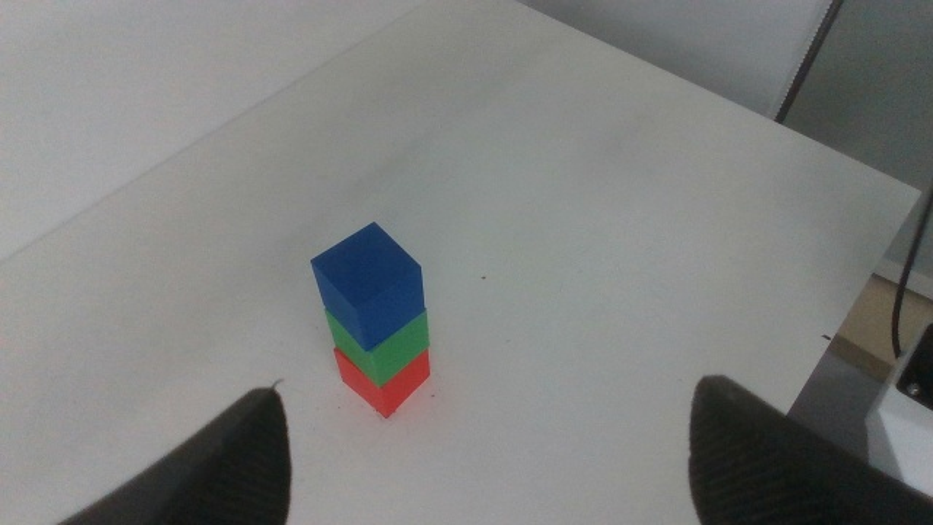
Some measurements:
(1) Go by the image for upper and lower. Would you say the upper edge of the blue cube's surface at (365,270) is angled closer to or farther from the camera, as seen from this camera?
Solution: farther
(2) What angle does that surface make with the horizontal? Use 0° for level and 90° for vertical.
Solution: 3°
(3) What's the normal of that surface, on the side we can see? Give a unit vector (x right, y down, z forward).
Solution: x=-0.01, y=-0.56, z=-0.83
